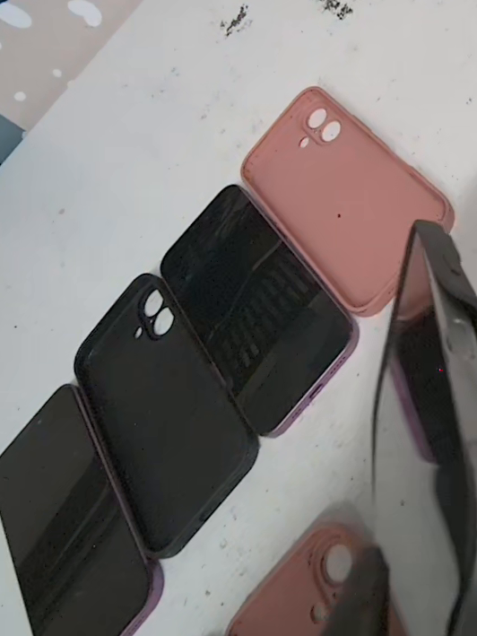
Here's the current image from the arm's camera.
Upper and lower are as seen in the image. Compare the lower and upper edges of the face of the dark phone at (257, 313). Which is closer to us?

The lower edge

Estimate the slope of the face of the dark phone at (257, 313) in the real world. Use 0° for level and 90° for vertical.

2°

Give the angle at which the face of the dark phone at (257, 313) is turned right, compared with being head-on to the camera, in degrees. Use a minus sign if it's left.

-41

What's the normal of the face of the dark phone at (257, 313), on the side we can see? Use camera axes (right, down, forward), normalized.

(-0.64, -0.31, -0.70)

